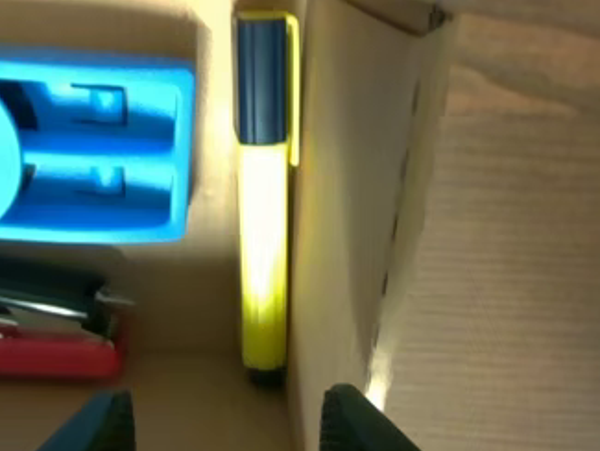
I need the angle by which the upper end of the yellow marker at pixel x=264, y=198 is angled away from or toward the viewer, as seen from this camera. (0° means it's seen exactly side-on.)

25 deg toward

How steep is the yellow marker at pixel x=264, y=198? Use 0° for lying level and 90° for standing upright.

0 deg

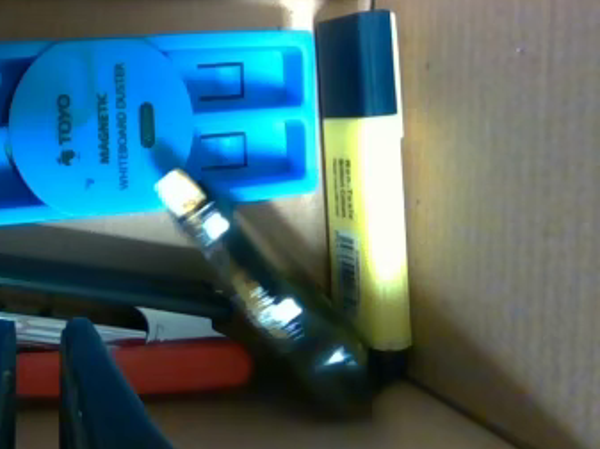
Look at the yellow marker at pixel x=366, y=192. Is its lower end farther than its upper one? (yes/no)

yes

